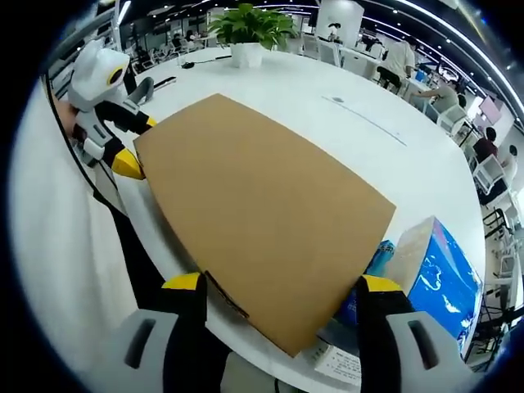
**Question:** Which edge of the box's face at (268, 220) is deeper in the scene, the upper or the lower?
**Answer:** The upper edge

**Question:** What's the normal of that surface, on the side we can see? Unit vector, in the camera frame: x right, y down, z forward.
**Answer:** (-0.05, -0.54, -0.84)

